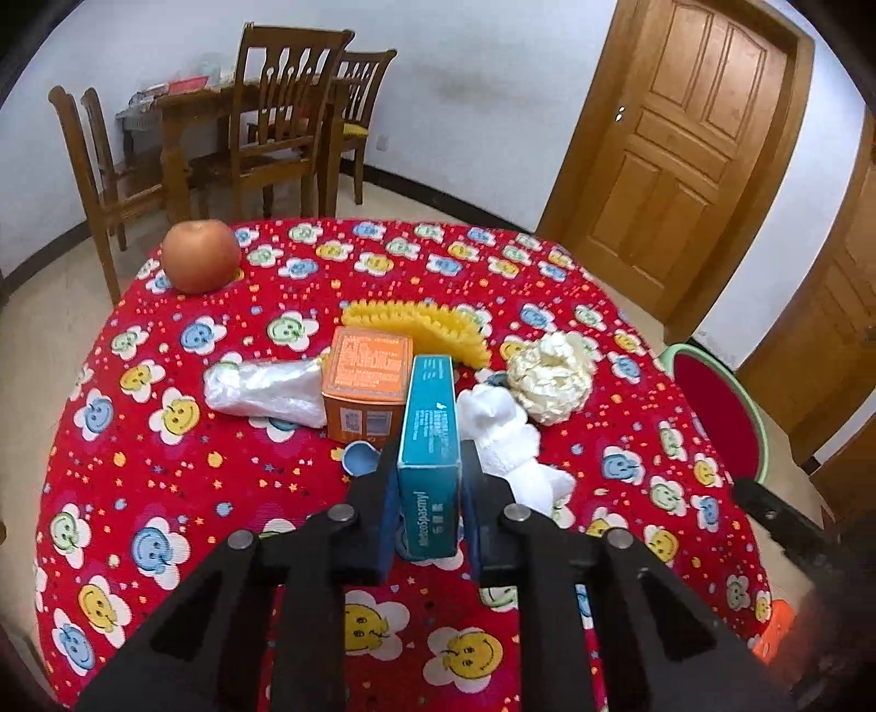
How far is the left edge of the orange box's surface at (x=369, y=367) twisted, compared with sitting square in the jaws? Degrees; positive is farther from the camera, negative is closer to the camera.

-10

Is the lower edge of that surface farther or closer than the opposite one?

Closer

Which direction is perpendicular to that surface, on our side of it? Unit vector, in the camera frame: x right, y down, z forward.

x=0.19, y=-0.64, z=-0.74

